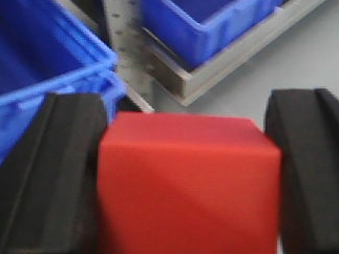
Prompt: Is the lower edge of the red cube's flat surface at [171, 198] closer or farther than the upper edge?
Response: farther

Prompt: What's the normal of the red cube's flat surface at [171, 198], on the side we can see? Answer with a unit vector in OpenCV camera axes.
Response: (-0.03, 0.41, -0.91)

